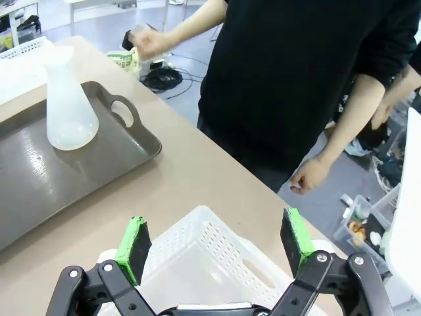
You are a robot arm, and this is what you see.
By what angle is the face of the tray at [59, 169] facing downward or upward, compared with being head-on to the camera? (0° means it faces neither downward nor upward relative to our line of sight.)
40 deg upward.
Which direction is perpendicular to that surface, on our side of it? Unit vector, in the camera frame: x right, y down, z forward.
(0.18, -0.65, -0.74)
